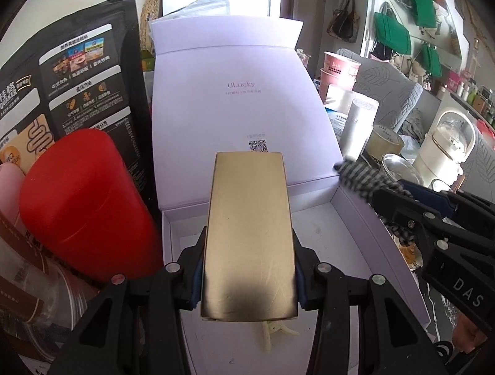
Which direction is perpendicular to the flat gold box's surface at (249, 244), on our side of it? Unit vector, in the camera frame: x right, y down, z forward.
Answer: x=-0.01, y=-0.47, z=-0.88
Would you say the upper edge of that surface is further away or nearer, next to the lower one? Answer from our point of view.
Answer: Further away
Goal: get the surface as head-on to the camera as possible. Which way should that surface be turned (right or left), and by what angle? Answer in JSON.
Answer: {"turn": "none", "degrees": 0}
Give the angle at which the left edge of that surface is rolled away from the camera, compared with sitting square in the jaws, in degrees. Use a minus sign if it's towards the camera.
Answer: 2
